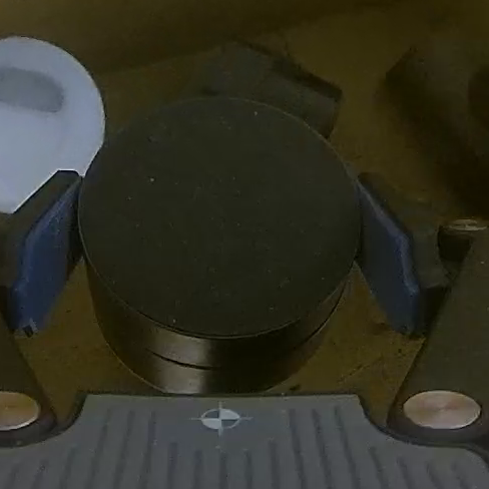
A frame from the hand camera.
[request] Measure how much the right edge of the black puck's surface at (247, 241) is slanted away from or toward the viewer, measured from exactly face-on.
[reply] Away by 6°.
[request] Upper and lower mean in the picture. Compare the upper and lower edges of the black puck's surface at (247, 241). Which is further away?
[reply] Upper.
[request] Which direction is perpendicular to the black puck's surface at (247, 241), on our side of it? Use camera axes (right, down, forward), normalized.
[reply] (0.10, -0.45, -0.89)
